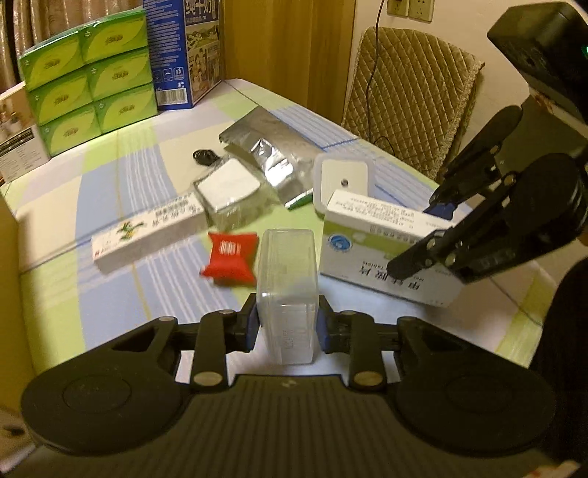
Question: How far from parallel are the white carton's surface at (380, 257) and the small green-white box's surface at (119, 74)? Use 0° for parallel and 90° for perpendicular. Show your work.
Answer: Normal (right, down, forward): x=-0.39, y=0.65, z=-0.65
Other normal: x=0.57, y=0.66, z=-0.49
Result: 58 deg

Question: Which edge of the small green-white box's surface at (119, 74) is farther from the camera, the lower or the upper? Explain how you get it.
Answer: Normal (right, down, forward): x=0.57, y=0.66, z=-0.49
Result: lower

